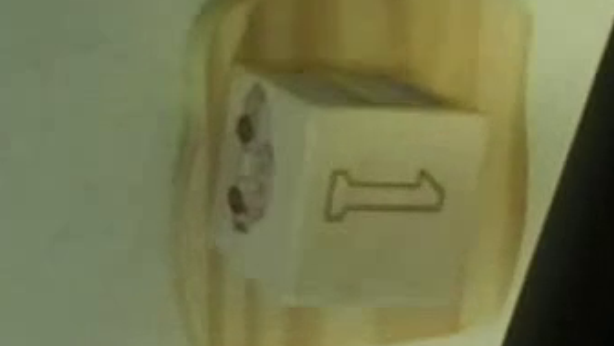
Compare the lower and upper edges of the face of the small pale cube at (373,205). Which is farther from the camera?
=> Lower
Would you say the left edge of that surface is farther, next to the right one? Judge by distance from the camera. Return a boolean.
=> False
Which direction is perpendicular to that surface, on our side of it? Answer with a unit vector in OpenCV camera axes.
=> (0.39, 0.31, -0.87)
